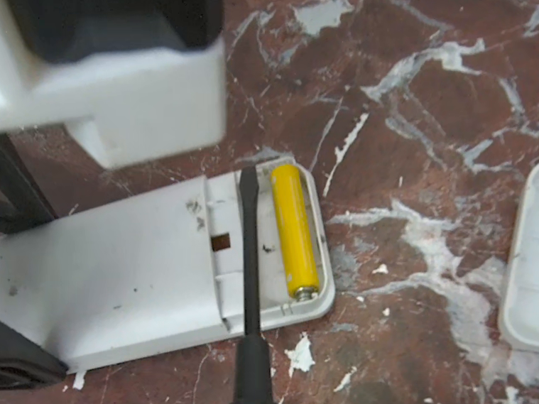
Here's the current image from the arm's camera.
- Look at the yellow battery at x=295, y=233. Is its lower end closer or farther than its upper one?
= Closer
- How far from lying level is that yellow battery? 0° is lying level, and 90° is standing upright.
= 1°
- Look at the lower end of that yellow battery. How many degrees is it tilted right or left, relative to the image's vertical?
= 8° right
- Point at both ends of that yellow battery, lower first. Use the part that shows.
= x=304, y=300 and x=285, y=163
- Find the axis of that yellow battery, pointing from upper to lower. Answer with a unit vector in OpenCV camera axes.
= x=0.13, y=0.88, z=-0.46
